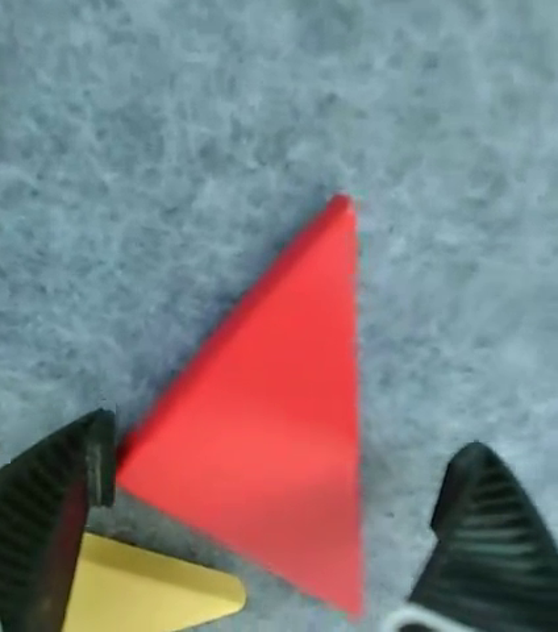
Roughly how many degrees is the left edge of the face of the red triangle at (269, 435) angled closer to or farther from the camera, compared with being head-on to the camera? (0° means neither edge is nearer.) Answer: 9 deg closer to the camera
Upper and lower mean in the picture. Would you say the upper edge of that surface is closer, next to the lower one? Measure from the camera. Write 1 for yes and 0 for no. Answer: 1
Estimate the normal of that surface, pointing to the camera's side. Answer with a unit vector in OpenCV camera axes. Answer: (0.16, 0.39, -0.91)
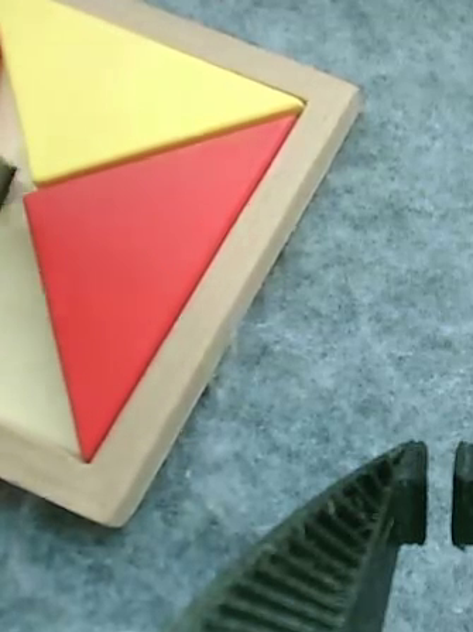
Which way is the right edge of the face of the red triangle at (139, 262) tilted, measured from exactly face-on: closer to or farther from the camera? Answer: closer to the camera
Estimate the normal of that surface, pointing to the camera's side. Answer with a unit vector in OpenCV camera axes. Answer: (-0.26, -0.33, -0.91)
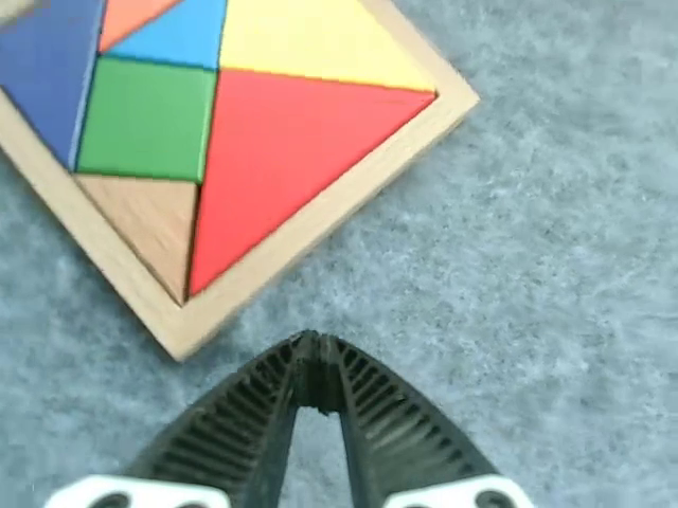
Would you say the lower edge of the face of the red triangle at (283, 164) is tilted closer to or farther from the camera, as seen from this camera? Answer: closer to the camera
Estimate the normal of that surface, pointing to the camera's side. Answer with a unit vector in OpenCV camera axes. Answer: (0.10, -0.20, -0.98)
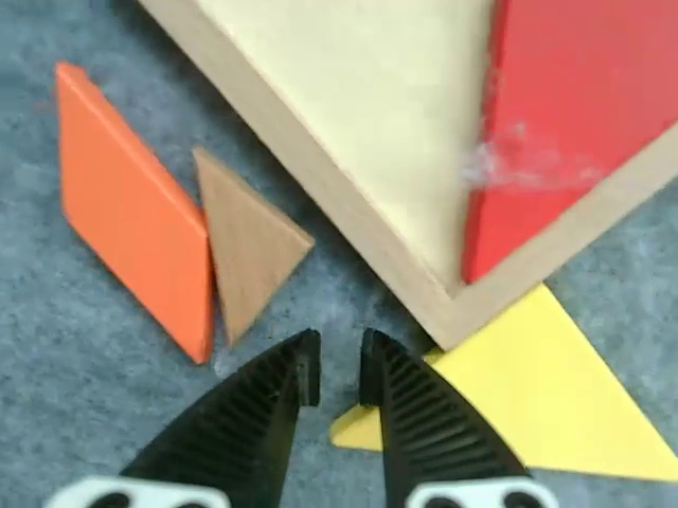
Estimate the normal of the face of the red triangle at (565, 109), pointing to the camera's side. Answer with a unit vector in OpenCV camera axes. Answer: (-0.05, 0.24, -0.97)
